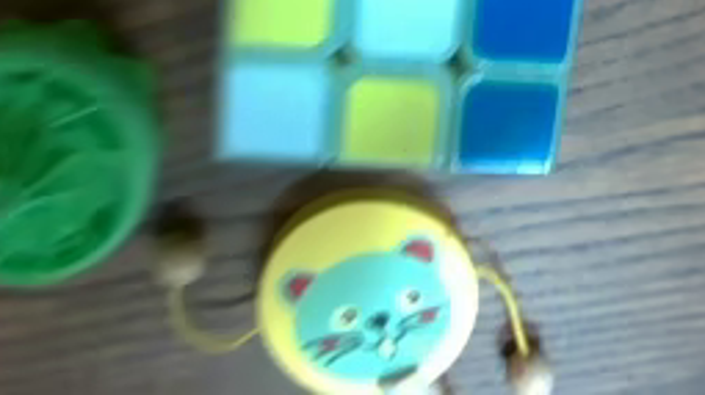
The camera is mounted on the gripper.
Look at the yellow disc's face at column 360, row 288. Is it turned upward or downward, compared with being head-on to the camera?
Down.
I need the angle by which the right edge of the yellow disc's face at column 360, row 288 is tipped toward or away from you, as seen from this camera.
2° away.
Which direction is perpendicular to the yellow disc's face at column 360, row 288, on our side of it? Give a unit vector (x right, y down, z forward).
(0.02, 0.46, -0.89)
